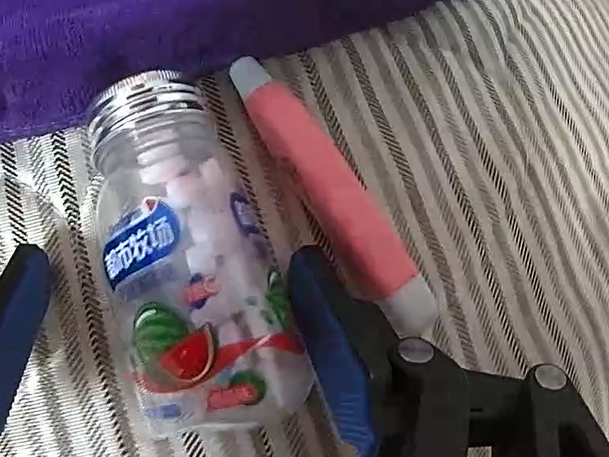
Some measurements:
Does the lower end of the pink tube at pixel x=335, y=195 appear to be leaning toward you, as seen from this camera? Yes
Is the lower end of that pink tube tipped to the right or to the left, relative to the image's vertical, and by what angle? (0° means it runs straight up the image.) 35 degrees to the right
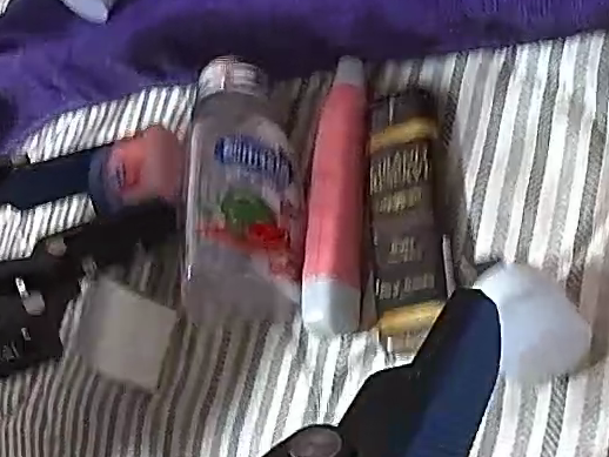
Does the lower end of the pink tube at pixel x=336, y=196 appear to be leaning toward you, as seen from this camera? Yes
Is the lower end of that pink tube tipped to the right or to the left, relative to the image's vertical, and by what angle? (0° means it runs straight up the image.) 4 degrees to the left
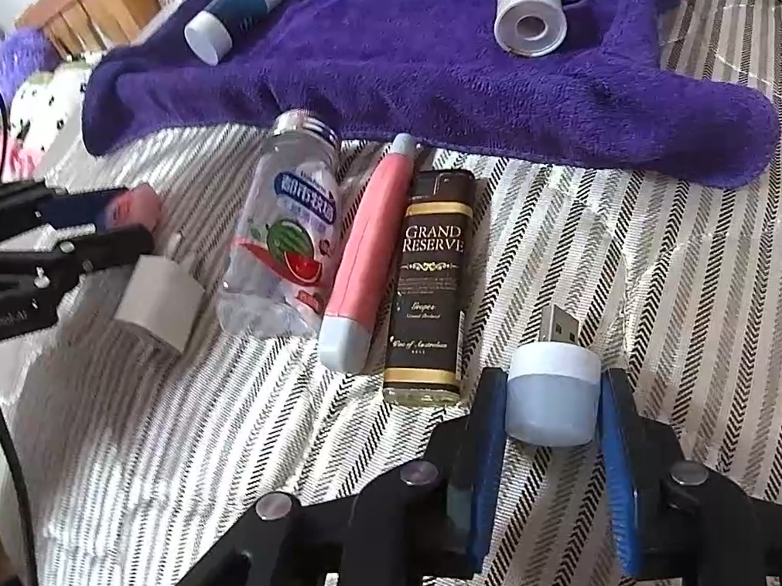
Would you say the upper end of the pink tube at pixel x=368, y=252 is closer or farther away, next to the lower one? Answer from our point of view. Farther away
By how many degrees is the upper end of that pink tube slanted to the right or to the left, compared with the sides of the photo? 16 degrees to the right
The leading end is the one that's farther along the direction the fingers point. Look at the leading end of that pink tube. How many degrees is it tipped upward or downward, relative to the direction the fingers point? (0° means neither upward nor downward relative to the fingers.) 47 degrees upward
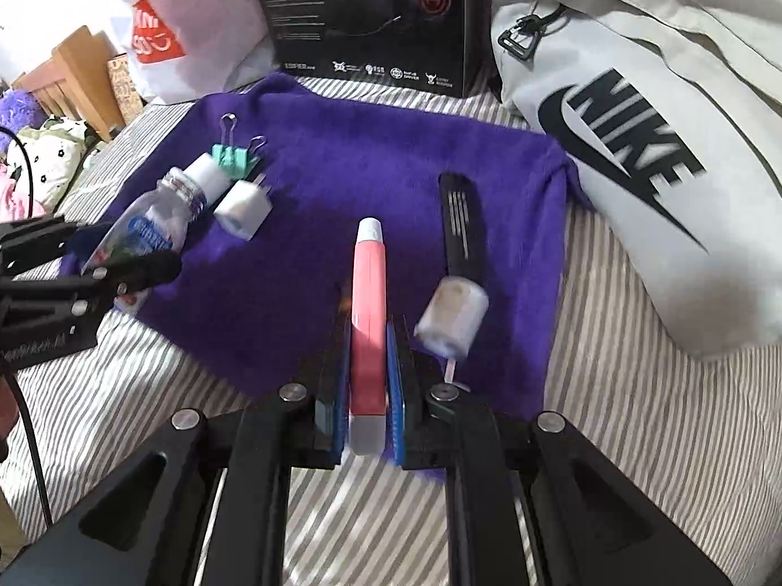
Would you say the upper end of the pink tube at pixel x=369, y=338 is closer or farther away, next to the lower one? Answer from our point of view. Farther away
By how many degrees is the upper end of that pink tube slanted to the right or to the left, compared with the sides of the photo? 0 degrees
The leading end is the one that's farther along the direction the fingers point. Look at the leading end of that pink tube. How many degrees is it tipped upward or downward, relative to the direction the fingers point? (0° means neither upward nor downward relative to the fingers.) 42 degrees upward
